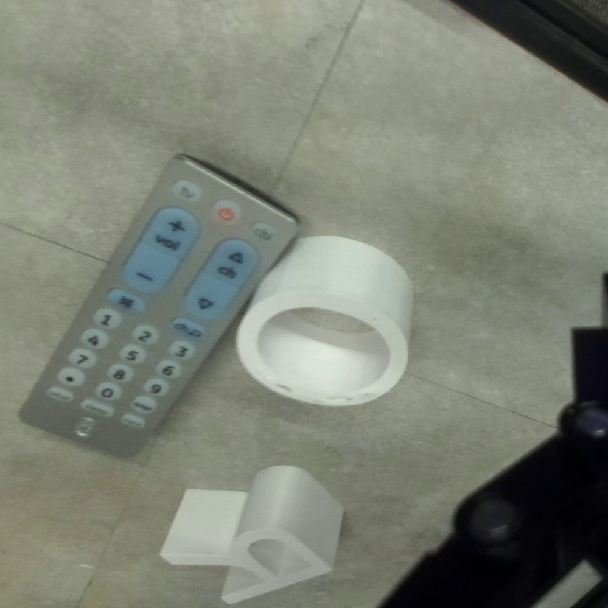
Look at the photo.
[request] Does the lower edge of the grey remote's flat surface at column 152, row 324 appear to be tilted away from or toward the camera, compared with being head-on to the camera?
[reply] Away from the camera
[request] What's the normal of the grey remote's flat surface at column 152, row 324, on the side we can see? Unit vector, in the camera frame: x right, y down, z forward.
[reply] (-0.16, 0.56, -0.81)
